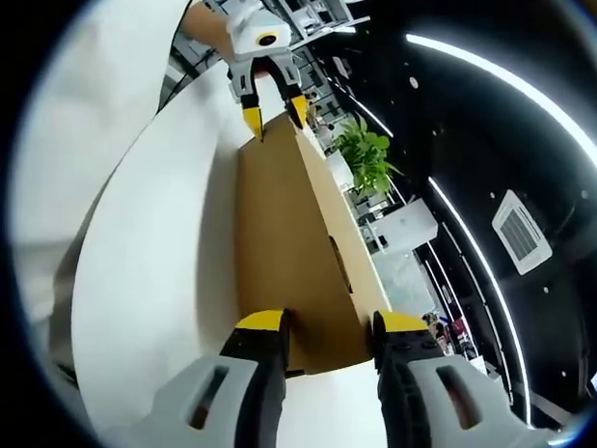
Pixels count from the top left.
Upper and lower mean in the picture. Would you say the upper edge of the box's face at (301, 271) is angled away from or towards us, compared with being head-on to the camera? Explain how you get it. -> Normal (right, down, forward): x=-0.55, y=-0.43, z=-0.71
Result: away from us
